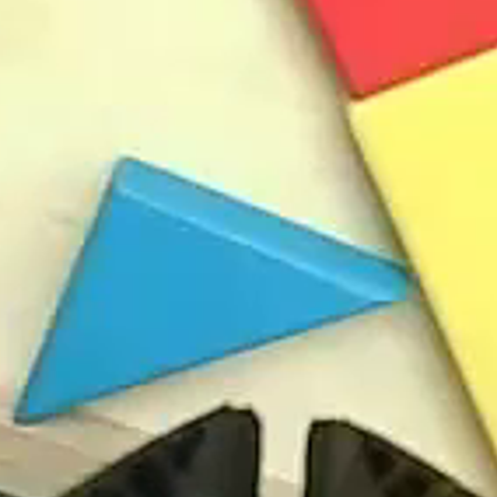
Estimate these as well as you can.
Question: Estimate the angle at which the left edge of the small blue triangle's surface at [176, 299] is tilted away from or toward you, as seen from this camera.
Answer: away from me by 9 deg

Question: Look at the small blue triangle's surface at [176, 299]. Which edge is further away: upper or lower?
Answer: the lower edge

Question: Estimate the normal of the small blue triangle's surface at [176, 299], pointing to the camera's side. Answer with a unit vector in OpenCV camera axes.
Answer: x=-0.10, y=0.44, z=-0.89

